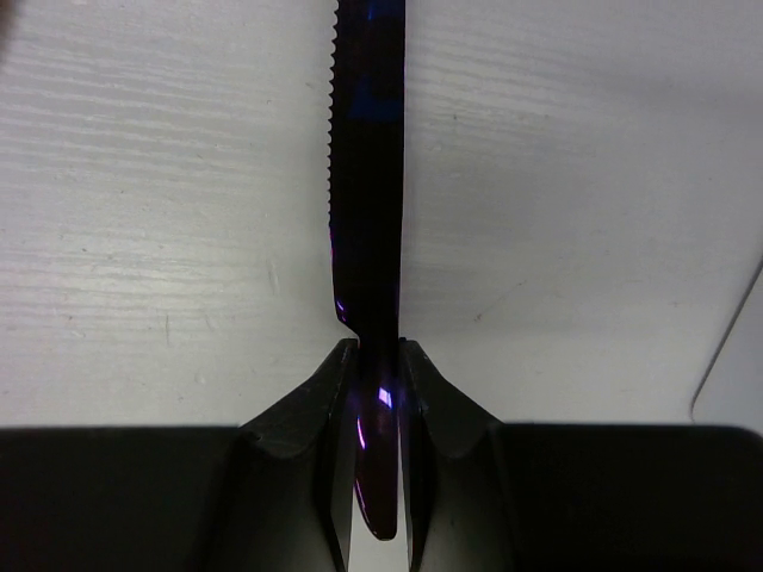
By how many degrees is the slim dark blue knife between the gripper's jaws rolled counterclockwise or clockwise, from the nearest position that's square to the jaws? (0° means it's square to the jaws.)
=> 2 deg counterclockwise
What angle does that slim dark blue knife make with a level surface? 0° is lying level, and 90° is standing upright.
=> 9 deg
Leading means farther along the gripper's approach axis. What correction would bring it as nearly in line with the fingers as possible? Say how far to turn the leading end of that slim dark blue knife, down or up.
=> turn it 58 deg down
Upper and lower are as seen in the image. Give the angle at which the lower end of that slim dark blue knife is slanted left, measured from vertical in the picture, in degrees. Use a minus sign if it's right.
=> -3
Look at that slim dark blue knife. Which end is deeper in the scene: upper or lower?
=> the lower end
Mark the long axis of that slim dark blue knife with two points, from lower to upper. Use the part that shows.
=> <382, 539> and <357, 0>
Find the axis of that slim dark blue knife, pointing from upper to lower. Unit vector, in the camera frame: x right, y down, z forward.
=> [0.04, 0.96, 0.29]
